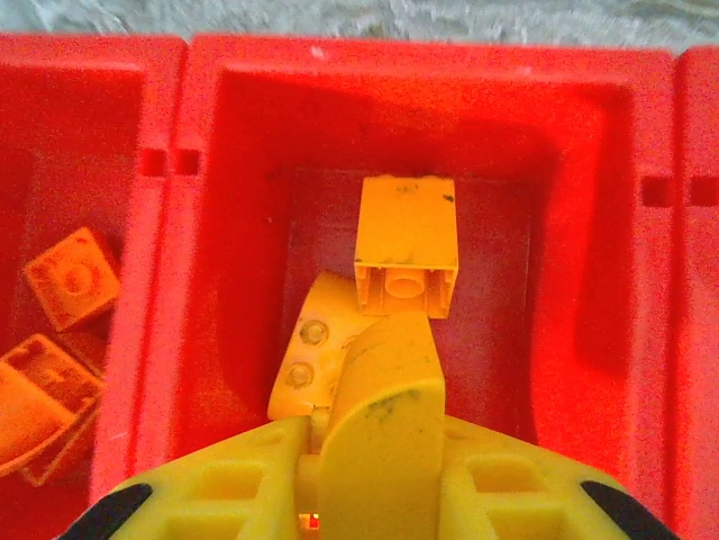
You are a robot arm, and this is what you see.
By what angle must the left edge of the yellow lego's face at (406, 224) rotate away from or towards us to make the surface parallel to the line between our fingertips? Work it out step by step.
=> Normal (right, down, forward): x=0.00, y=-0.44, z=-0.90
Line between the fingertips: x=1.00, y=-0.02, z=-0.01
Result: turn it 1 degree away from us
